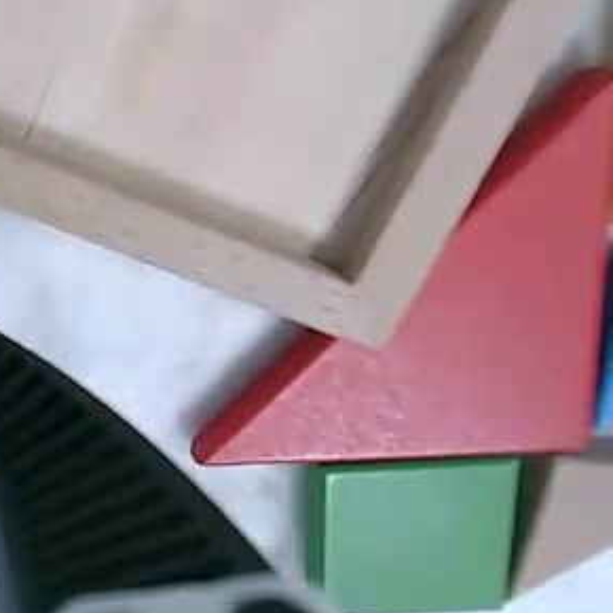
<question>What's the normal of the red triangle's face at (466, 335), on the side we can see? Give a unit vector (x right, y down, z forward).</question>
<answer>[0.26, 0.42, -0.87]</answer>
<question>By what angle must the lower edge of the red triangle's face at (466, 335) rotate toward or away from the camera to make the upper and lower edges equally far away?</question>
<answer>turn it toward the camera by 29°</answer>
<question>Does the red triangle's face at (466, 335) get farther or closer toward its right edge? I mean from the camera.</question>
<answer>farther</answer>
